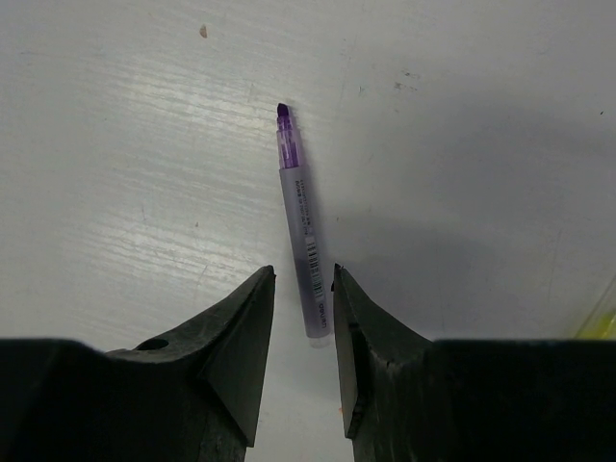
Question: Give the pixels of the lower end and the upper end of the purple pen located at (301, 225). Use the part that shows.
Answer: (320, 346) and (282, 104)

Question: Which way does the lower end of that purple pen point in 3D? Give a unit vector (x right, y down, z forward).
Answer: (0.15, 0.97, 0.21)

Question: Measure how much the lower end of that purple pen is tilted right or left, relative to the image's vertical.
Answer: 9° right

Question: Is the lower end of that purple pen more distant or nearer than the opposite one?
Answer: More distant

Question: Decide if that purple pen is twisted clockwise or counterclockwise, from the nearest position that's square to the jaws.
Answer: Counterclockwise

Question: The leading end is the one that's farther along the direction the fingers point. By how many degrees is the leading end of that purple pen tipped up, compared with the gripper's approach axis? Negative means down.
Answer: 52

